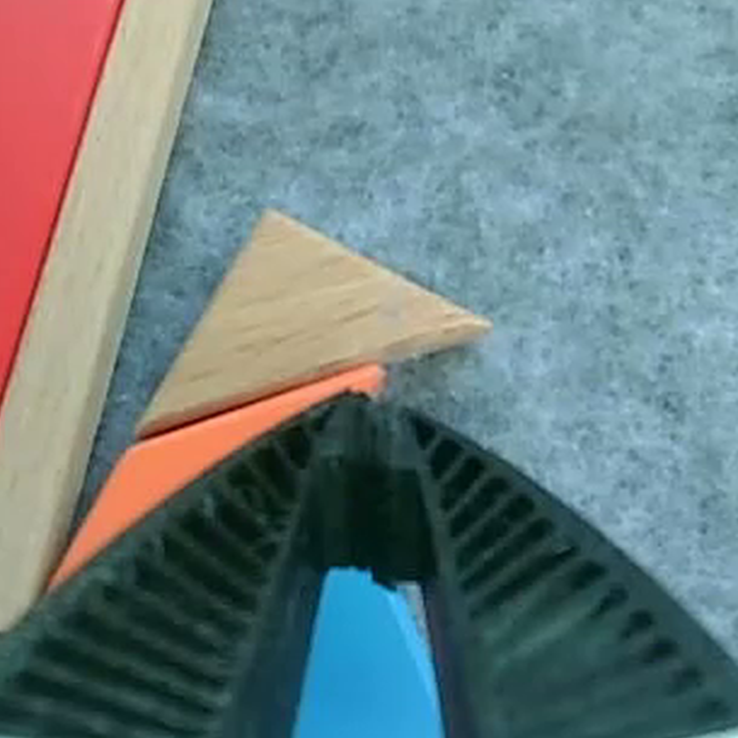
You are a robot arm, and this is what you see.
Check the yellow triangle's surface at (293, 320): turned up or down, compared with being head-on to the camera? Up
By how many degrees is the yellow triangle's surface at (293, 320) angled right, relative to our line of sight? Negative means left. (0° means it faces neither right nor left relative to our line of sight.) -7
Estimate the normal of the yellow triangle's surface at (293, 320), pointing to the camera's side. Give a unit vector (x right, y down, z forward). [-0.06, -0.15, -0.99]
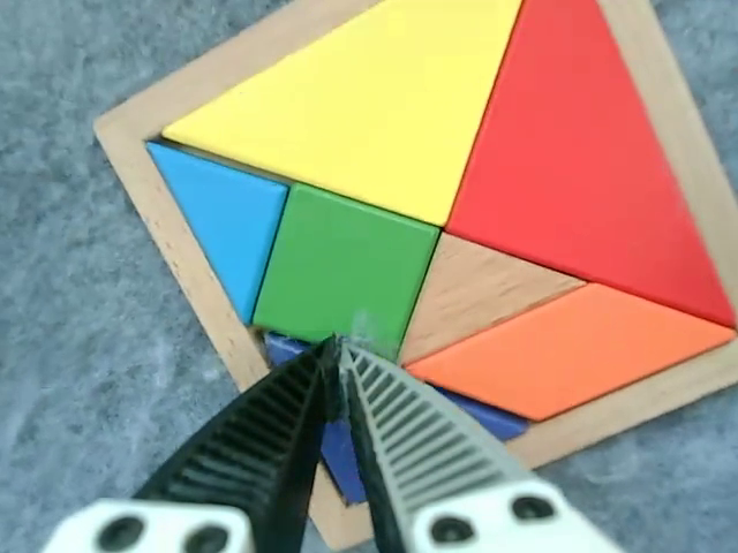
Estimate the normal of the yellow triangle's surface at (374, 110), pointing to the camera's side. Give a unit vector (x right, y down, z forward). [-0.08, 0.11, -0.99]
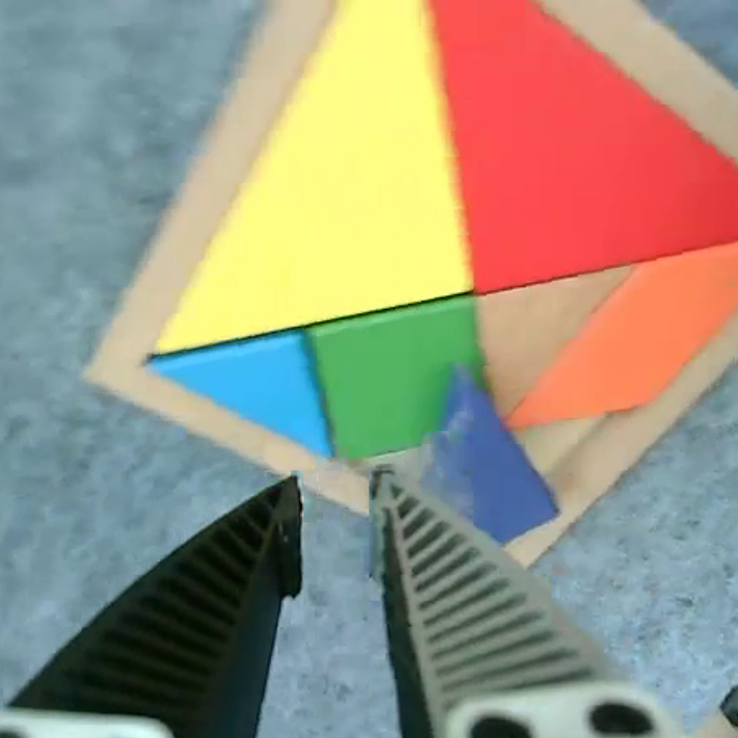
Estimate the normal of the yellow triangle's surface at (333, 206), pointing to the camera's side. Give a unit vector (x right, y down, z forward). [0.07, 0.47, -0.88]
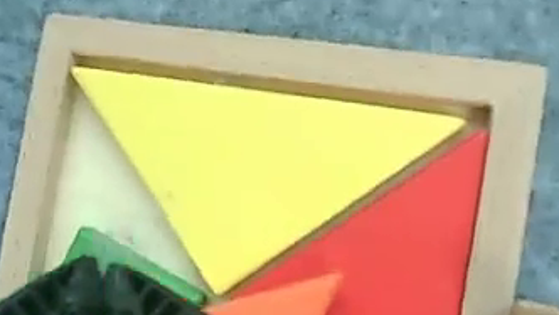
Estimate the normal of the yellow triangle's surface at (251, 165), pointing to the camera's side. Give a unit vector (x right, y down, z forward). [-0.15, -0.10, -0.98]
